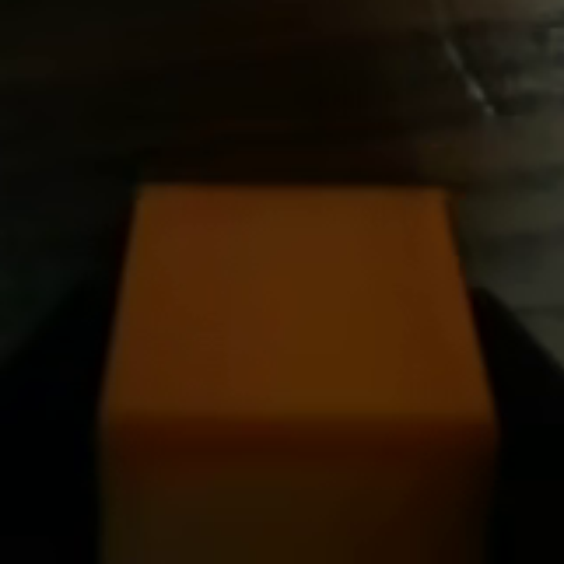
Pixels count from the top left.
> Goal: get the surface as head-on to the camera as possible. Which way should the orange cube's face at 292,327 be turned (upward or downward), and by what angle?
turn it downward by 44°
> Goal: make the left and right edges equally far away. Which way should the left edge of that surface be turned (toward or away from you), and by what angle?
turn it away from me by 3°
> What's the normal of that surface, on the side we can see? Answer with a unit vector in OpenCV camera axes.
[0.03, -0.72, -0.69]
